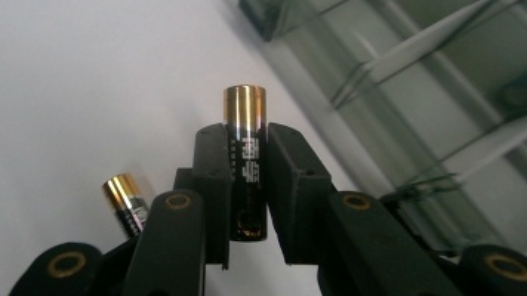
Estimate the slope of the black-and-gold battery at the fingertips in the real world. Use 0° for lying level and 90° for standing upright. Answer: 7°
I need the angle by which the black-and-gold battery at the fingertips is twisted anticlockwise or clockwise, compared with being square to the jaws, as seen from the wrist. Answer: 1° anticlockwise
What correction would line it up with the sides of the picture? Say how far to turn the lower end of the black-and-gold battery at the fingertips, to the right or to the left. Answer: turn it 2° to the left
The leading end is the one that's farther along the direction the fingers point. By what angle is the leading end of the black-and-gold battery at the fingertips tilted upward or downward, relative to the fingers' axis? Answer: 65° upward
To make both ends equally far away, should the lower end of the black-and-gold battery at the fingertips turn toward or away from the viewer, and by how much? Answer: turn it 4° away from the viewer
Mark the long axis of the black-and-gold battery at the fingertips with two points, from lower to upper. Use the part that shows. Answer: (x=250, y=240) and (x=245, y=84)
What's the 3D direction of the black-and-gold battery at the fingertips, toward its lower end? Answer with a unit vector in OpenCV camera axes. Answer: (0.04, 0.99, -0.11)
